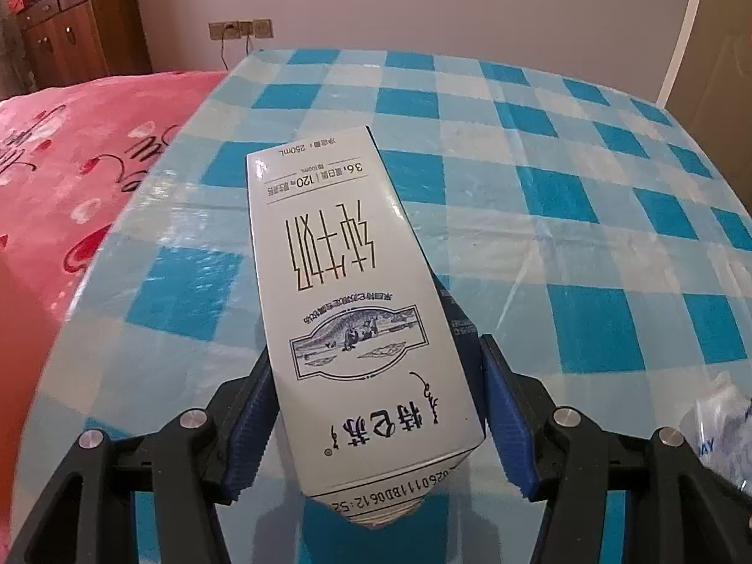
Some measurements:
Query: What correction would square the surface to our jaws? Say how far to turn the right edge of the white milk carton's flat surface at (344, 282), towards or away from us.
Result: turn it 2° away from us
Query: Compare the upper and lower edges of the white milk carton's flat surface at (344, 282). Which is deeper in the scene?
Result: upper
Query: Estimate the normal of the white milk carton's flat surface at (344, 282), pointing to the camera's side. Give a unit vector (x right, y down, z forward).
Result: [-0.03, -0.44, -0.90]
